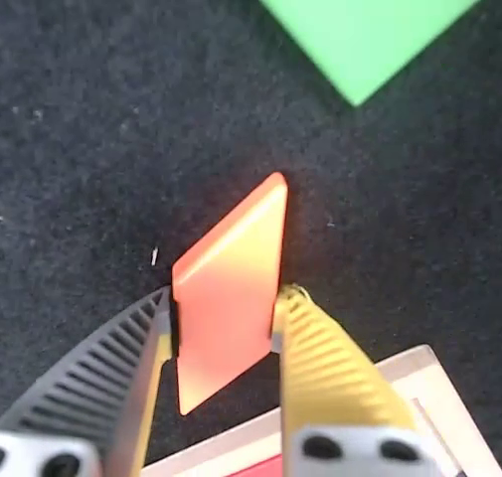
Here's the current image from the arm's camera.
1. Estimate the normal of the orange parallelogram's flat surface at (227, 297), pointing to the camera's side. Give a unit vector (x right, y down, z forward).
[0.06, 0.56, -0.82]
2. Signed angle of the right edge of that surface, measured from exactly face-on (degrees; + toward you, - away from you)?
-1
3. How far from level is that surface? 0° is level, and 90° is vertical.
4 deg
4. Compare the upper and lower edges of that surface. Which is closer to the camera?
upper
